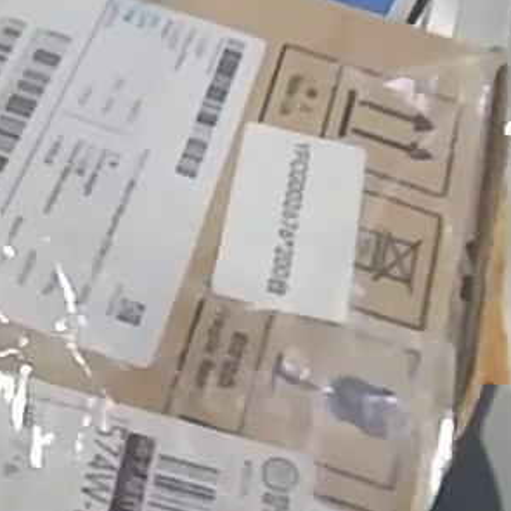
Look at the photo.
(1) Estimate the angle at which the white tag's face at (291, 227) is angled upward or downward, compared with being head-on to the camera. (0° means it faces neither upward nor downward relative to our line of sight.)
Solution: Up by 35 degrees
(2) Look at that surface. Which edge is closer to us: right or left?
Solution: Left
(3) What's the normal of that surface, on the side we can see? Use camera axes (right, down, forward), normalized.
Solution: (0.24, -0.53, -0.81)
